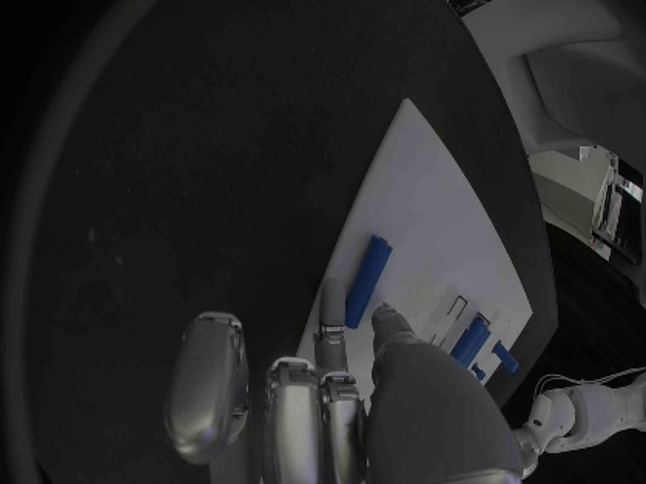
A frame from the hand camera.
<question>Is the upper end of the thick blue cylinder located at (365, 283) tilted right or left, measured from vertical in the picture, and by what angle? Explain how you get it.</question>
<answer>Ends: upper (384, 240); lower (347, 326)
Result: Right by 23 degrees.</answer>
